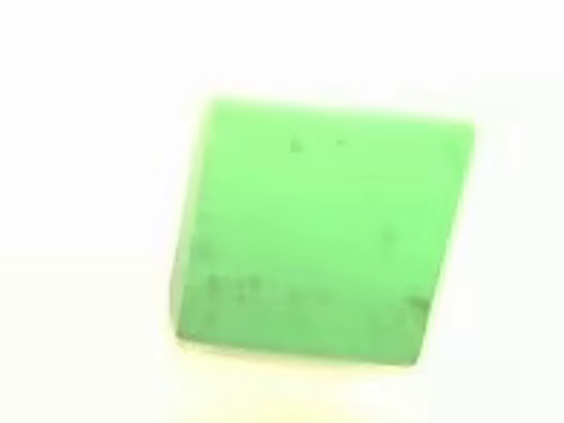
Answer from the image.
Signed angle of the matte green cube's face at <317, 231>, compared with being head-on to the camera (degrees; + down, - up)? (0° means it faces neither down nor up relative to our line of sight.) 7
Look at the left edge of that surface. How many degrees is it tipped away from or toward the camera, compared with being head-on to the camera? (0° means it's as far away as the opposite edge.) Toward the camera by 5°
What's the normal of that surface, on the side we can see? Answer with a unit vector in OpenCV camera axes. [0.06, 0.11, -0.99]
